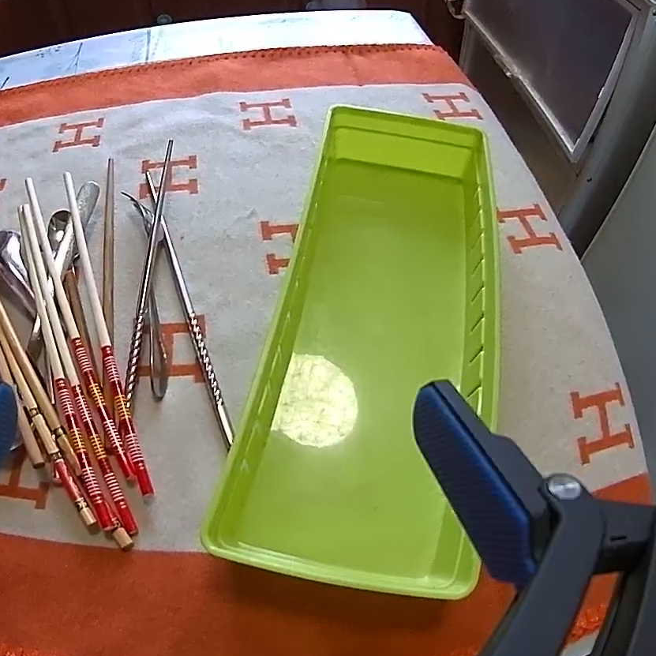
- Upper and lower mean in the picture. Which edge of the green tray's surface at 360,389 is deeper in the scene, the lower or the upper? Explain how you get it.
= Normal (right, down, forward): x=0.06, y=-0.48, z=-0.87
Result: the upper edge
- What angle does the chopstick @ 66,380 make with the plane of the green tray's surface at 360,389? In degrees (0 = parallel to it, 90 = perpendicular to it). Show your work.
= Ends: upper 22,207; lower 126,548
Axis, lower to upper (right, down, forward): x=-0.51, y=-0.80, z=0.31
Other normal: x=0.06, y=-0.48, z=-0.87
Result: 5°
